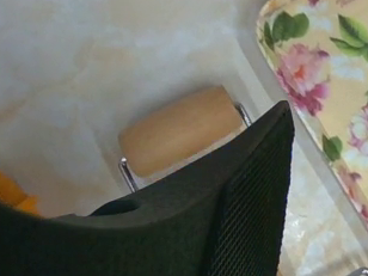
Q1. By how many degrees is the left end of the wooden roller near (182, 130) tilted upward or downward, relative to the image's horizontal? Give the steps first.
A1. Ends: left (124, 159); right (235, 102)
Result: 27 degrees down

